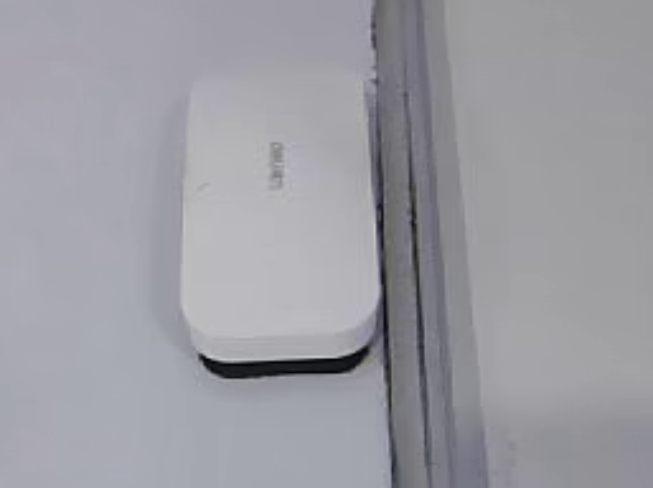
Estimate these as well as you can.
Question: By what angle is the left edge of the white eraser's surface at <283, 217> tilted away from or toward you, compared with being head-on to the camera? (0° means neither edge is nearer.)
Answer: away by 5°

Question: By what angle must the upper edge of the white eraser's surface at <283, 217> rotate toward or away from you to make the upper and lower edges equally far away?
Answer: turn it toward me by 48°

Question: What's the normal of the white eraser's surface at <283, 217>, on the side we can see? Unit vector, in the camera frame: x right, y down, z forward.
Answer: (-0.04, -0.73, -0.69)

